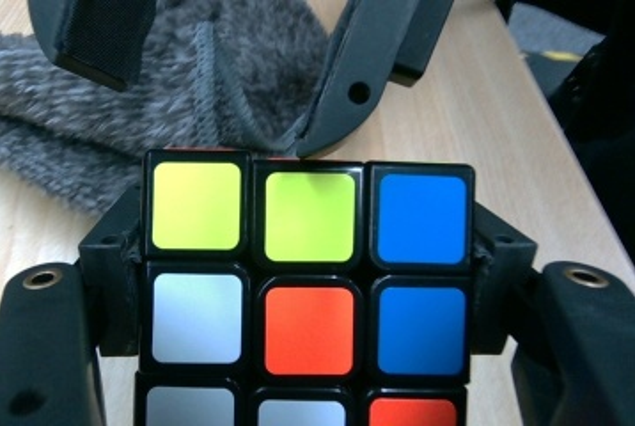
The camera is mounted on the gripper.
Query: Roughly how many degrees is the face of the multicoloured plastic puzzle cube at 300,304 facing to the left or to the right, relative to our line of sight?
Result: 7° to the right
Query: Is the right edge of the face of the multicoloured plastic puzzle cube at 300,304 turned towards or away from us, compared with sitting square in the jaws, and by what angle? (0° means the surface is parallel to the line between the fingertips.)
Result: 1° away from us
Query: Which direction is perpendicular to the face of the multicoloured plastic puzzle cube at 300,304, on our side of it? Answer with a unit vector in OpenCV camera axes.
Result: x=0.16, y=-0.08, z=-0.98
